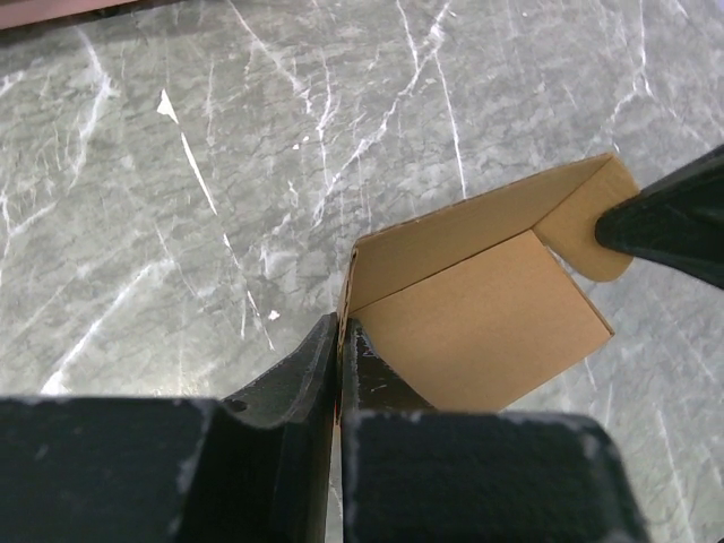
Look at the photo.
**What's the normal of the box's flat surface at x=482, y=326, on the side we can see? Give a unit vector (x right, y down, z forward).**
x=0.18, y=-0.42, z=-0.89

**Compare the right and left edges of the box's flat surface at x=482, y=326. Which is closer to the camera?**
the left edge

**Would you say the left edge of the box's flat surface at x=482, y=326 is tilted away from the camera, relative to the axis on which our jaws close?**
no

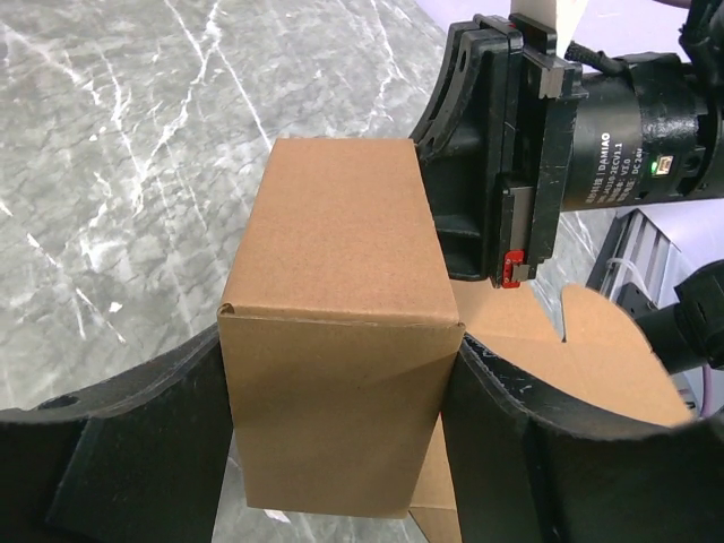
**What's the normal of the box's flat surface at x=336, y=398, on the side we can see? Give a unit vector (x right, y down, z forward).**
x=0.00, y=0.60, z=-0.80

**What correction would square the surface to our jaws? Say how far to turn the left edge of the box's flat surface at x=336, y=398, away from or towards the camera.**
turn it 1 degree away from the camera

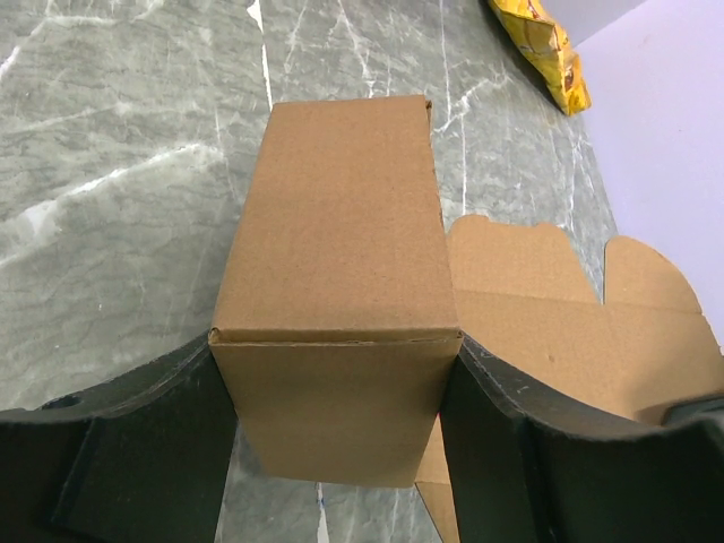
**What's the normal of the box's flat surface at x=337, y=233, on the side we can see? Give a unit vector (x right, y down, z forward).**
x=-0.02, y=-0.66, z=-0.75

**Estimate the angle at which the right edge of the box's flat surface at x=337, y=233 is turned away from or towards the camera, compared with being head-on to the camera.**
5 degrees towards the camera

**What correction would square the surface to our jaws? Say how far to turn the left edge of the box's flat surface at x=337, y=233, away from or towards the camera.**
turn it 1 degree towards the camera

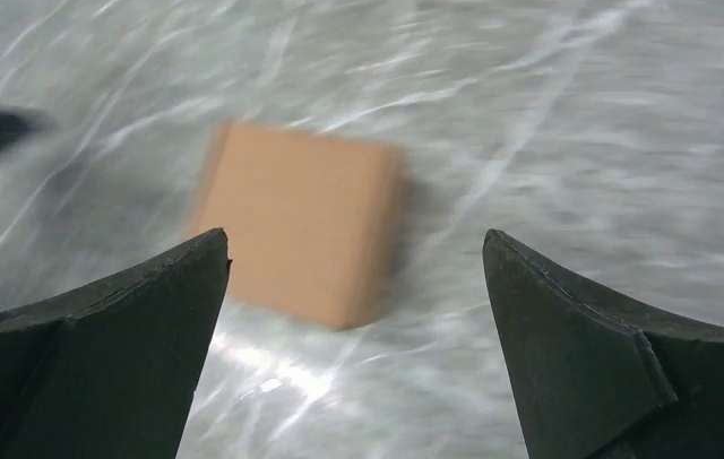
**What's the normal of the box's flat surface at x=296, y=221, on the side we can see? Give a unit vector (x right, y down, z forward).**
x=-0.25, y=-0.16, z=-0.96

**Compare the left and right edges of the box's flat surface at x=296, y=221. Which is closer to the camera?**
the right edge

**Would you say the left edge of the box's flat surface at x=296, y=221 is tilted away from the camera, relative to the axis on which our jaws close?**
yes

